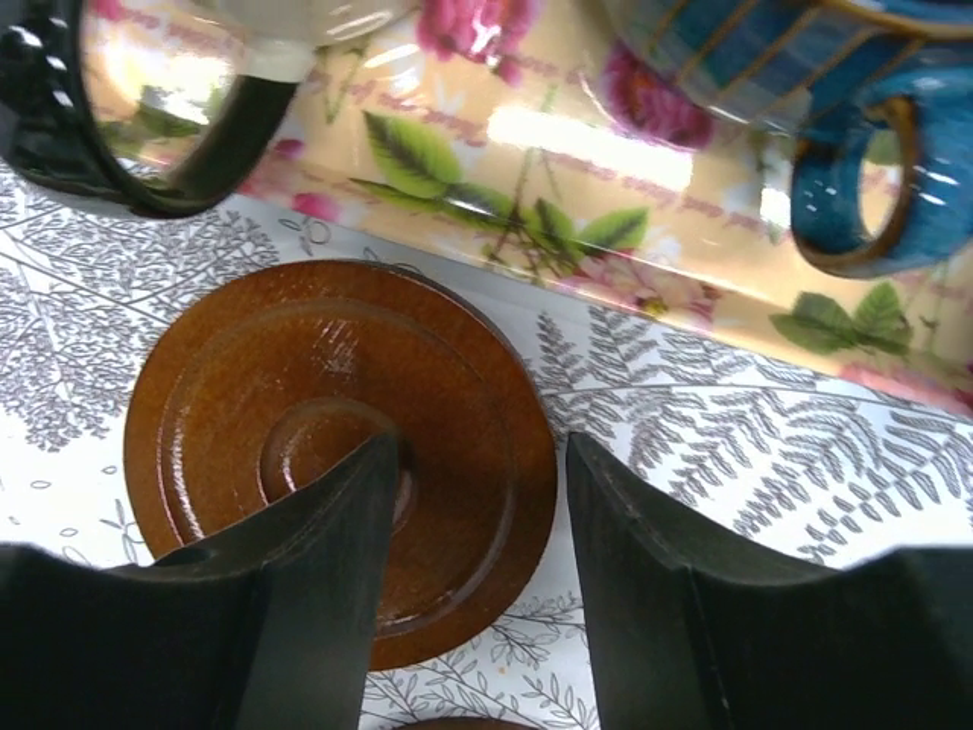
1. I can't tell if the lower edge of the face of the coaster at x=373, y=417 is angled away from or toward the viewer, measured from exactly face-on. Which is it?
away
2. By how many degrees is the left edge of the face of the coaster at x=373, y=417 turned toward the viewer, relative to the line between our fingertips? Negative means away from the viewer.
-1
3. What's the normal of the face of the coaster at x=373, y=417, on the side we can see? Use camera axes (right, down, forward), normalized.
(-0.03, 0.21, -0.98)
